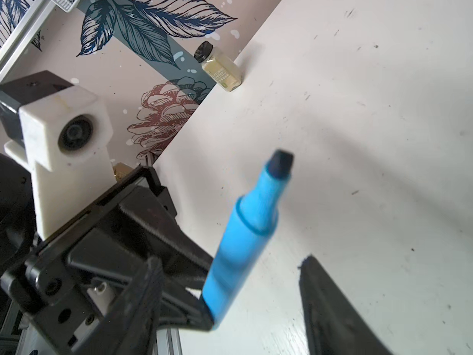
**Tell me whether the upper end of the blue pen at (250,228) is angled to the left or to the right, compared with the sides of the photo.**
To the right

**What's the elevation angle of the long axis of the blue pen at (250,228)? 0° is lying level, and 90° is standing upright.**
32 degrees

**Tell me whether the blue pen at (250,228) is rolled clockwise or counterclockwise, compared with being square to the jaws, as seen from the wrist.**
Clockwise

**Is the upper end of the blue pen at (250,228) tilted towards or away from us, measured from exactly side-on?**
Towards us

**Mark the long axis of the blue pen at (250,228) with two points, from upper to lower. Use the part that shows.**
(287,151) and (205,319)

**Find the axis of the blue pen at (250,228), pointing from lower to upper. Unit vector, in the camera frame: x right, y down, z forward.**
(0.27, -0.65, -0.71)

